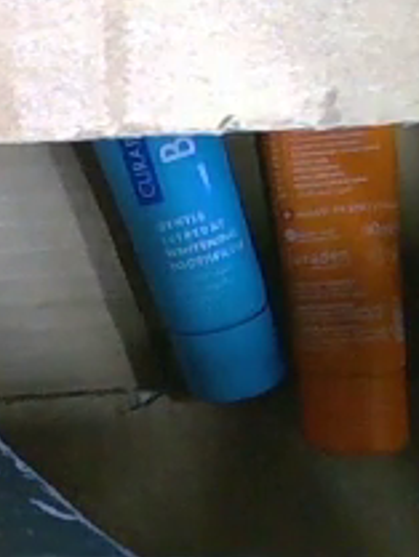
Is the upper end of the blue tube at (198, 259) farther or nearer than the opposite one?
nearer
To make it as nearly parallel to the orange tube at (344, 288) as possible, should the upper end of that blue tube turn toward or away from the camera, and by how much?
turn it away from the camera by 6 deg
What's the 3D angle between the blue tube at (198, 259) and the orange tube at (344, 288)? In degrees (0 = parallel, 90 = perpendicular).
12 deg
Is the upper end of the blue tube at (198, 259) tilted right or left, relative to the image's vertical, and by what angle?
left by 18 deg
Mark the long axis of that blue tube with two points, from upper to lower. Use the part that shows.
(154, 122) and (243, 399)
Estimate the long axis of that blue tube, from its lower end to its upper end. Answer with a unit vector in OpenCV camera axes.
[-0.28, -0.92, -0.28]
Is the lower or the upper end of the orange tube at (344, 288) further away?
the lower end
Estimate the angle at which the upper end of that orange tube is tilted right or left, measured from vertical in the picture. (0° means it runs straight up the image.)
left by 6 deg
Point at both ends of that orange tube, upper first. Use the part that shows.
(327, 127) and (361, 453)
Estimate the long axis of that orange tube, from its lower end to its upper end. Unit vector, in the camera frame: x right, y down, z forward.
[-0.11, -0.98, -0.17]
